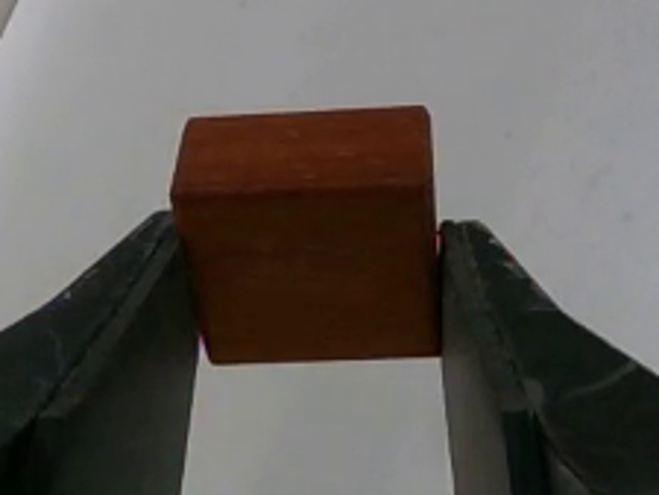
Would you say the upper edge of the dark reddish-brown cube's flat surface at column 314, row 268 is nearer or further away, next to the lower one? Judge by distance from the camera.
nearer
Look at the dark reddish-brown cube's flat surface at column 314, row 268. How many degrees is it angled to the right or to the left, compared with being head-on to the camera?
8 deg left
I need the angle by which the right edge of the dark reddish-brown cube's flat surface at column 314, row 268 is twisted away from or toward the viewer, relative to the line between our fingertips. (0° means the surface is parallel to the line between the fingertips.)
4 deg toward
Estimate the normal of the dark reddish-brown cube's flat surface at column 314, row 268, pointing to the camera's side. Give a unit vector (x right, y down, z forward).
x=-0.09, y=0.64, z=-0.76
